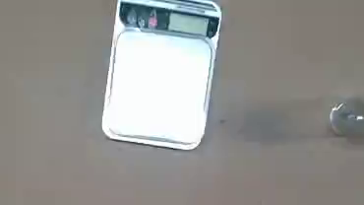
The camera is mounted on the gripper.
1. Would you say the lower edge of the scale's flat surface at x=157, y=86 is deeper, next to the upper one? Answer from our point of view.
no
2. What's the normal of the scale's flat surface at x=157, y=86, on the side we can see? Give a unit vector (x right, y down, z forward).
[0.10, -0.15, -0.98]
